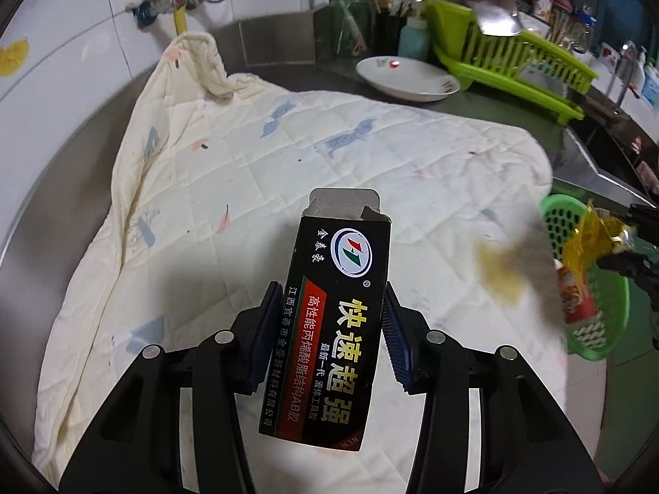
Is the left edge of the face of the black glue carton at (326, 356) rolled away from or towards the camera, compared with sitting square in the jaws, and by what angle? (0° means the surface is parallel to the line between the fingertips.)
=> 4 degrees away from the camera
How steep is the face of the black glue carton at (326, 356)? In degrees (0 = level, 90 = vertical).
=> 3 degrees
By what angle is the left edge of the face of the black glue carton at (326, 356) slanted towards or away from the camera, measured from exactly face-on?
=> 4 degrees away from the camera
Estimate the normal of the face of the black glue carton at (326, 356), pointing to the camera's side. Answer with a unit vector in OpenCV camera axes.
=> x=-0.06, y=-0.51, z=-0.86
